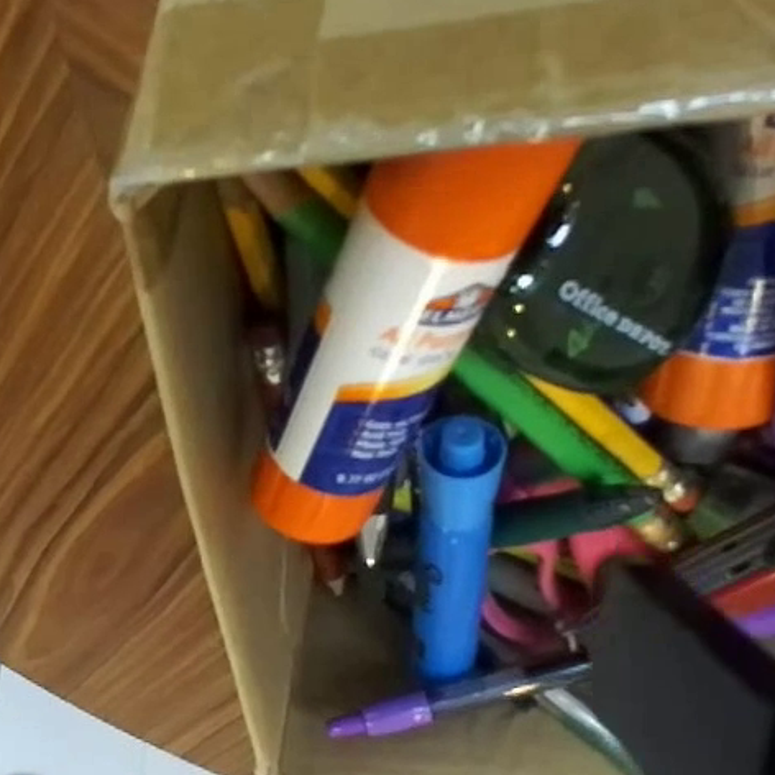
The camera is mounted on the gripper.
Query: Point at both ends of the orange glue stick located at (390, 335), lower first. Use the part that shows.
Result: (299, 544) and (490, 108)
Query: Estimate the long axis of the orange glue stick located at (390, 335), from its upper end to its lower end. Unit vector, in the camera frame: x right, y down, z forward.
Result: [-0.31, 0.72, 0.62]
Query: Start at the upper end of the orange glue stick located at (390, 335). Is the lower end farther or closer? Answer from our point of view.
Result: farther
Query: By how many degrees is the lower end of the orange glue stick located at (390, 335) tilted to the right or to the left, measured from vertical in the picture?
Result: 24° left
